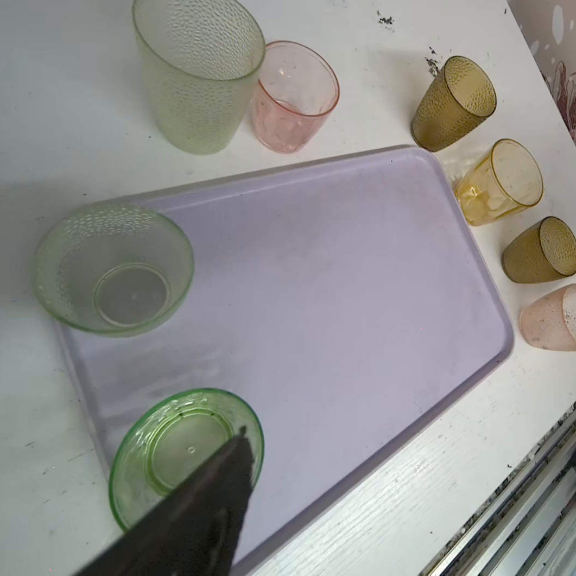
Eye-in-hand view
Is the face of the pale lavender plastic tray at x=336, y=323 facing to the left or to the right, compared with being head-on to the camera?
Right.
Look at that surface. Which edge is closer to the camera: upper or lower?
Lower.
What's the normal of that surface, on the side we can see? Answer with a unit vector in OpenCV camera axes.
(0.21, -0.23, -0.95)
